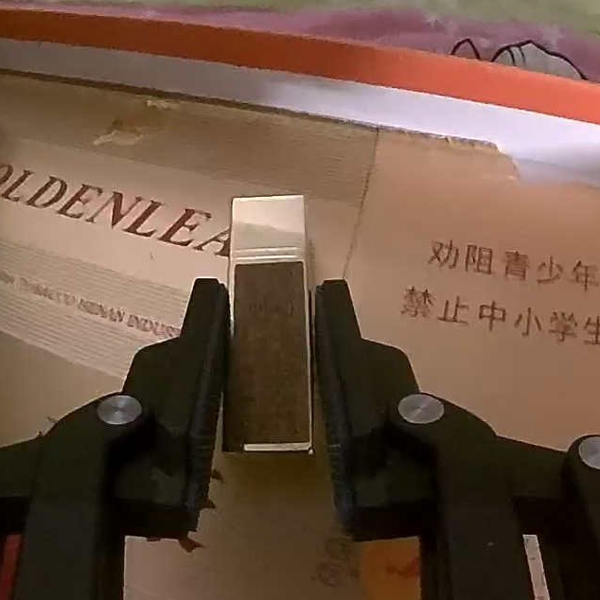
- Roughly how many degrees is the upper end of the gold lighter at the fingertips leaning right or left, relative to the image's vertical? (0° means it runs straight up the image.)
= 1 deg right
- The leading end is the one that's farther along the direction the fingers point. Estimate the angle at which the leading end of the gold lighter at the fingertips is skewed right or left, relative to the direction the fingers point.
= 1 deg right
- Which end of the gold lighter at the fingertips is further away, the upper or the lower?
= Upper
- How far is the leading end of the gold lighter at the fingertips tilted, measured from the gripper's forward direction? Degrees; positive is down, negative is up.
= -32
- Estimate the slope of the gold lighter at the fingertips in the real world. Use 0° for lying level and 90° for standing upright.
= 8 deg
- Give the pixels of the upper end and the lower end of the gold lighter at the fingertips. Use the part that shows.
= (x=273, y=195) and (x=267, y=453)
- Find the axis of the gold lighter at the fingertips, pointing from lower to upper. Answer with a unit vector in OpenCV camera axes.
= [-0.01, -0.88, 0.47]
